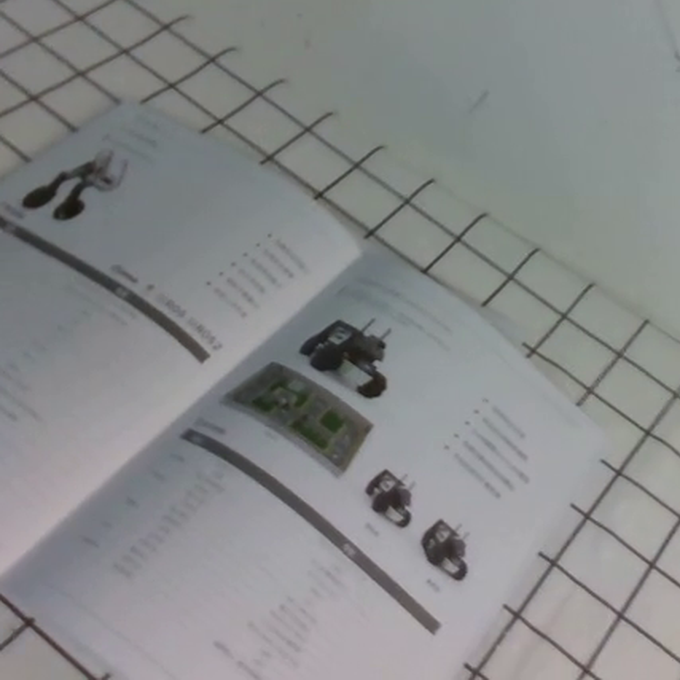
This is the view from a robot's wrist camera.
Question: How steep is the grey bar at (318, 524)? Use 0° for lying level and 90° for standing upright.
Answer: 4 deg

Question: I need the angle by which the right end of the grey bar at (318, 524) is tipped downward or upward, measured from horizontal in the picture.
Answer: down by 40 deg

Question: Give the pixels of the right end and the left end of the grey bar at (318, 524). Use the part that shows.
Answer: (440, 626) and (194, 422)

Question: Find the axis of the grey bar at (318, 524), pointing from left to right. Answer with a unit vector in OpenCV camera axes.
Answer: x=0.76, y=0.62, z=-0.19

